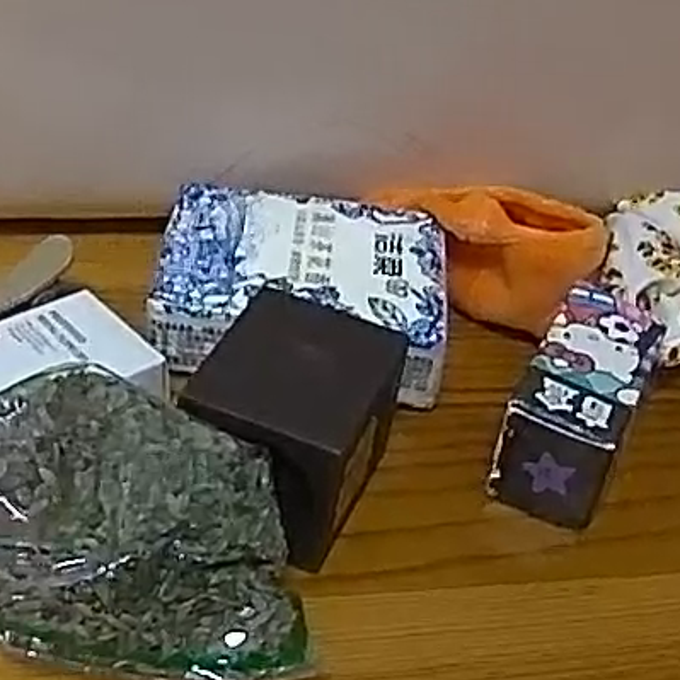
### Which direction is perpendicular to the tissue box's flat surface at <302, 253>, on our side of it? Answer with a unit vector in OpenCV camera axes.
x=0.12, y=-0.74, z=-0.67

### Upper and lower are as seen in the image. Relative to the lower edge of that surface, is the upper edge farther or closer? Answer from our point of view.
Farther

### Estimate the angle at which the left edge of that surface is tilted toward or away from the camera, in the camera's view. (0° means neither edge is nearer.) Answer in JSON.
{"direction": "toward", "degrees": 9}

